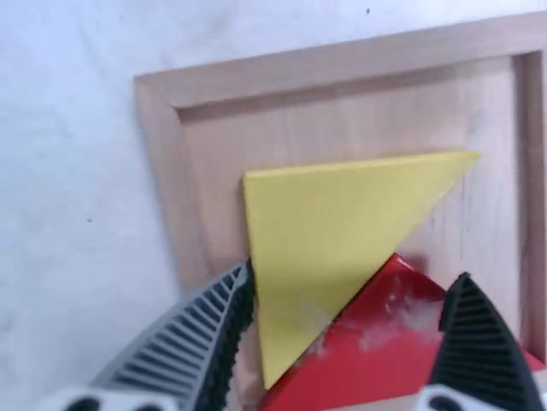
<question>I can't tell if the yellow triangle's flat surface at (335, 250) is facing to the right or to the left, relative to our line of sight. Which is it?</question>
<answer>To the right.</answer>
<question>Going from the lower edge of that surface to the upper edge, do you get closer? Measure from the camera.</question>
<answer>Yes.</answer>
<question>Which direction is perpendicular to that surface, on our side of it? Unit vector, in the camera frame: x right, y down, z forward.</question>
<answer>x=0.21, y=0.23, z=-0.95</answer>
